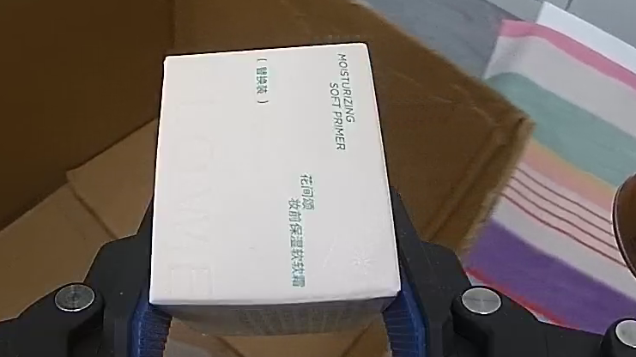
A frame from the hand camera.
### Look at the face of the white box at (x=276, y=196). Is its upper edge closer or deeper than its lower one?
deeper

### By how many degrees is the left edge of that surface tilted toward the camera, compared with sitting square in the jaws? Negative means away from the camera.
-4

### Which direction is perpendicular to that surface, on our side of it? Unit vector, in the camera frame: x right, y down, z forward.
(0.02, -0.36, -0.93)

